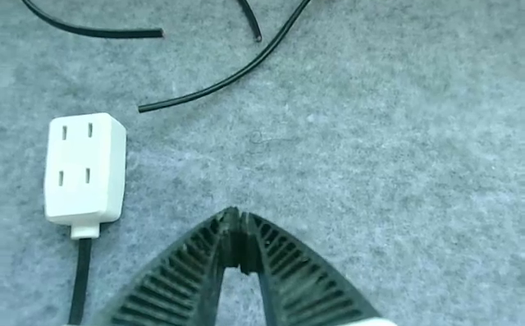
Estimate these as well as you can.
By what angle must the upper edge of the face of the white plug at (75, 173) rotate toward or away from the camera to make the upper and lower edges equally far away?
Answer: turn it toward the camera by 17 deg
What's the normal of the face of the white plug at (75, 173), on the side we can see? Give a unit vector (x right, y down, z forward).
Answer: [-0.04, -0.28, -0.96]
